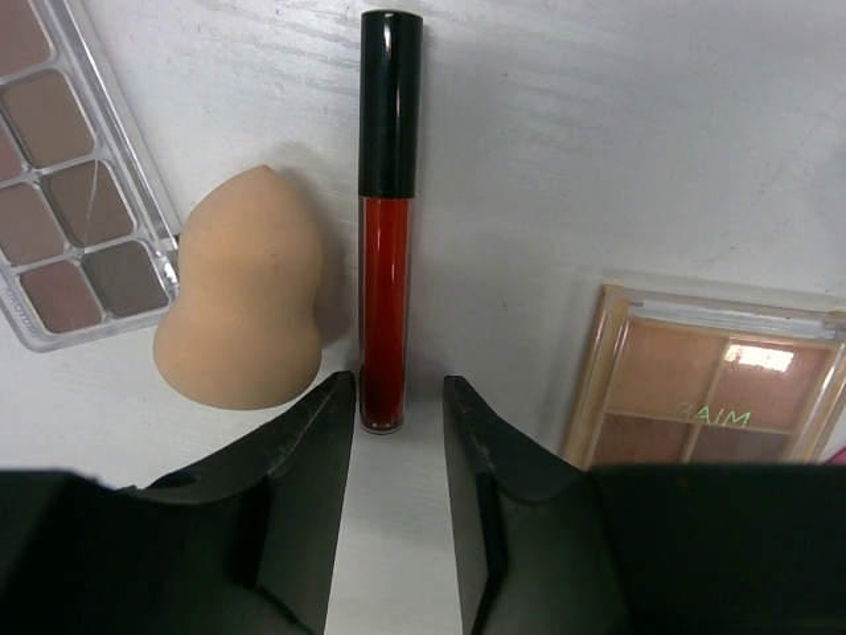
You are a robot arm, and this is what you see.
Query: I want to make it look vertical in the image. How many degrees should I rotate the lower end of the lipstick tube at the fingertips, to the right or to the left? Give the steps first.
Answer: Ends: lower 380,433; upper 392,11
Result: Turn it to the right by 2°.
